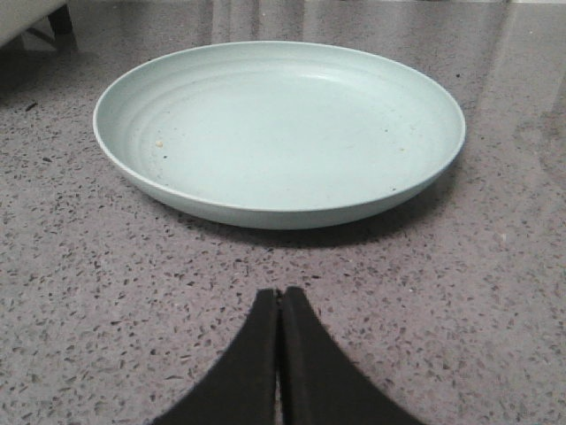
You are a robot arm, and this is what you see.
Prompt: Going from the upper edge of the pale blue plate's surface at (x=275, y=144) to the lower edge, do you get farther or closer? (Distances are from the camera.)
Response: closer

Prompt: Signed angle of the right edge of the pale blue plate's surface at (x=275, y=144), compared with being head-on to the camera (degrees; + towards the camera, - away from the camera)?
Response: -3

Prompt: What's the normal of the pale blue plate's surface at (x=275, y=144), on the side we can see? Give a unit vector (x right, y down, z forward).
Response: x=0.04, y=-0.75, z=-0.66

